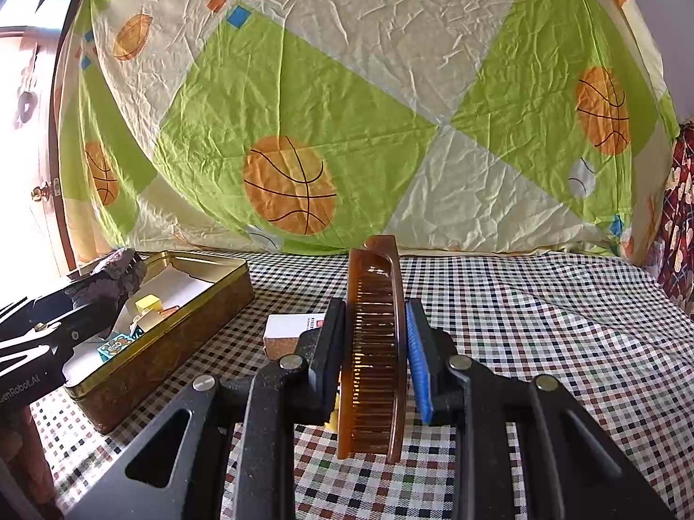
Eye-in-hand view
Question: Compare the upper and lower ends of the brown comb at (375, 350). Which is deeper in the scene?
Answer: upper

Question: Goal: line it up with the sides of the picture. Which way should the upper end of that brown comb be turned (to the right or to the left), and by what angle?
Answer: turn it left by 2°

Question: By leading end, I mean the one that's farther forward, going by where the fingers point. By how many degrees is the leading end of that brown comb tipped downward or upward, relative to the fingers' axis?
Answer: up by 39°

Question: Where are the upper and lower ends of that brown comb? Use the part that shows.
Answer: (379, 234) and (370, 463)

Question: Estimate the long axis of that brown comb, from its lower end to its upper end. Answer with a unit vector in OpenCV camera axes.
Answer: x=0.09, y=-0.86, z=0.50

